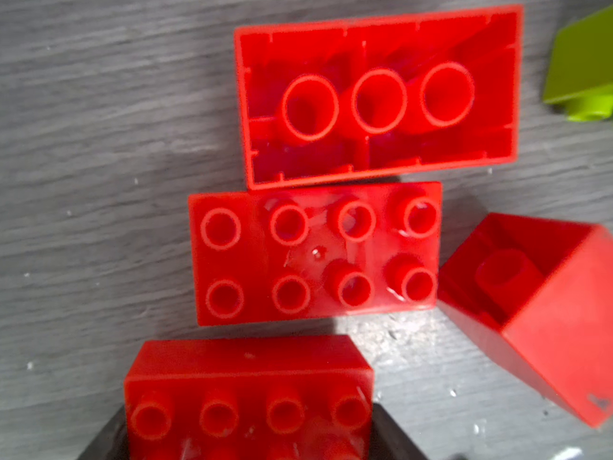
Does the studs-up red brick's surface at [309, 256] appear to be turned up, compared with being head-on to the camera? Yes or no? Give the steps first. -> Normal (right, down, forward): [0.26, 0.15, -0.95]
Result: No
